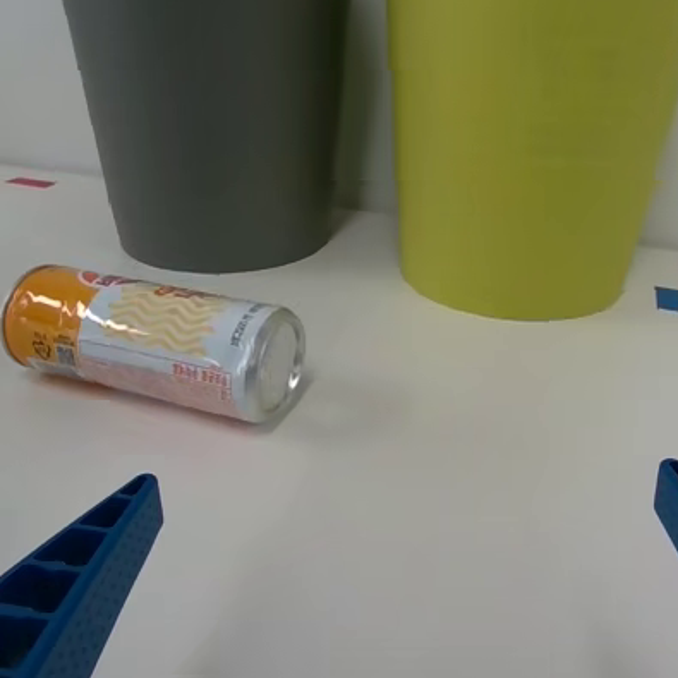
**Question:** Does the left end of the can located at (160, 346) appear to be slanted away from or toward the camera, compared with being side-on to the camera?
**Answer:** Away

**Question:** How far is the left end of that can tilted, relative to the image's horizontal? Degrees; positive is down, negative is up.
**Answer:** -14

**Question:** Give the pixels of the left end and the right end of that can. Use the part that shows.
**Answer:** (4, 307) and (298, 381)

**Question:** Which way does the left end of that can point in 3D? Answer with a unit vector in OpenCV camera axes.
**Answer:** x=-0.92, y=-0.22, z=0.31

